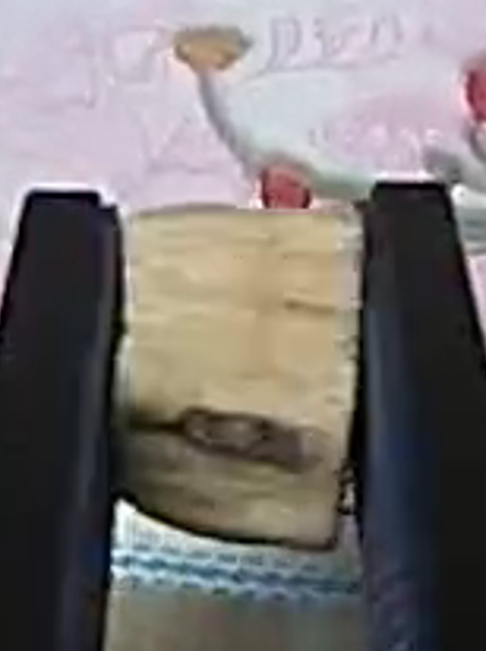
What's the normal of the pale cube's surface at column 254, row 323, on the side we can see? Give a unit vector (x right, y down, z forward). (-0.01, -0.55, -0.84)
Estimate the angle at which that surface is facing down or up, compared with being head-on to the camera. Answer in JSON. {"direction": "up", "degrees": 33}
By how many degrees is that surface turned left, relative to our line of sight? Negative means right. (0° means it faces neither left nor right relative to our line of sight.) 1
